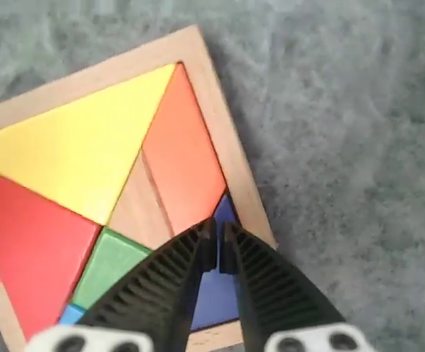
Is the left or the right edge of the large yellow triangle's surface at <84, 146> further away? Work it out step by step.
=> Normal (right, down, forward): [-0.15, 0.11, -0.98]
Result: Left.
